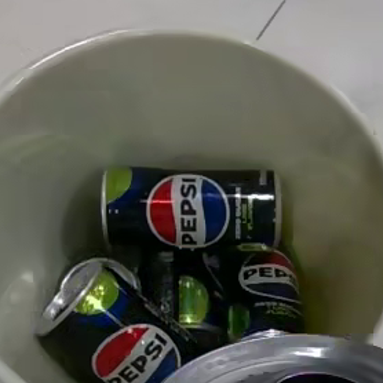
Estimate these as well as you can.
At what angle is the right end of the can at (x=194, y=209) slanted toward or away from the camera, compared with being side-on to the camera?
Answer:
3° toward the camera.
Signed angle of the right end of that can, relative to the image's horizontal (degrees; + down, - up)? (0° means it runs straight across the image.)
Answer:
2
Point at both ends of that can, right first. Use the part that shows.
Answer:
(x=282, y=212) and (x=101, y=205)
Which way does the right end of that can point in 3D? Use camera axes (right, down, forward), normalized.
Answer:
x=1.00, y=0.02, z=-0.06
